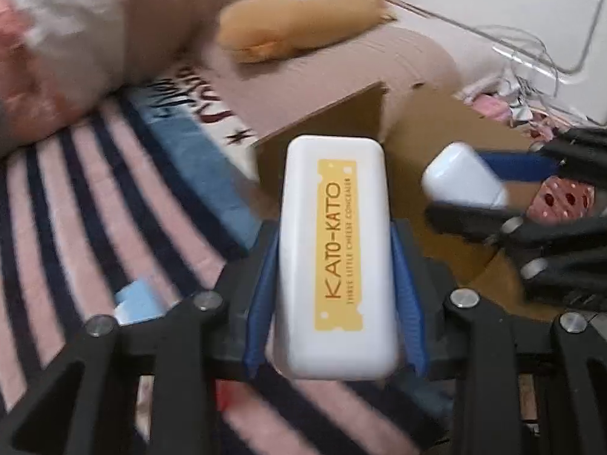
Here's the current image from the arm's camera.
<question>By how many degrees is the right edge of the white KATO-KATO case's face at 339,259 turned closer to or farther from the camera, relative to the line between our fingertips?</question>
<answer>4° farther</answer>
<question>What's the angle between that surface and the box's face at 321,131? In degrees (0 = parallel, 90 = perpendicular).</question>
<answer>73°</answer>
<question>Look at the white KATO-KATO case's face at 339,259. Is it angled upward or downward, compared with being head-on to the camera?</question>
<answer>Up</answer>
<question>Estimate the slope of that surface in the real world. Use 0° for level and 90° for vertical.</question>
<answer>19°</answer>
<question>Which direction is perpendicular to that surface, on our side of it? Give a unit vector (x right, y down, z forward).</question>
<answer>(0.01, -0.34, -0.94)</answer>
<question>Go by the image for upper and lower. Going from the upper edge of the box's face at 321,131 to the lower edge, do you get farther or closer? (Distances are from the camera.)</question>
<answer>Farther</answer>
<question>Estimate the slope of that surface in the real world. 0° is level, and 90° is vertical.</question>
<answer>89°</answer>
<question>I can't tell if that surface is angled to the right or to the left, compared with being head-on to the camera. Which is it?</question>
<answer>Right</answer>
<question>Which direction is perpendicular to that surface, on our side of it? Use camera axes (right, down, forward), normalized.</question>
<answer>(0.61, 0.60, -0.52)</answer>
